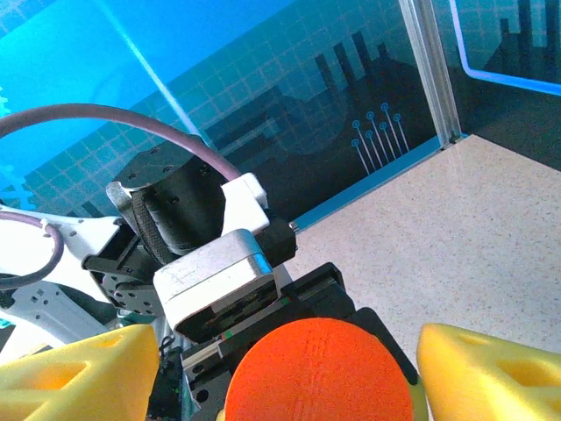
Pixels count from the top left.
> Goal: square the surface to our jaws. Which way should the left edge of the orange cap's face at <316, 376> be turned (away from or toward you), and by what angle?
turn it 8 deg toward me
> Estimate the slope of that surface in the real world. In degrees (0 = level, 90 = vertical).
19 deg
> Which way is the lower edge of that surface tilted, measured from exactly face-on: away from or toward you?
toward
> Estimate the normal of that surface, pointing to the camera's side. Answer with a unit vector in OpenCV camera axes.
x=-0.16, y=-0.74, z=-0.65
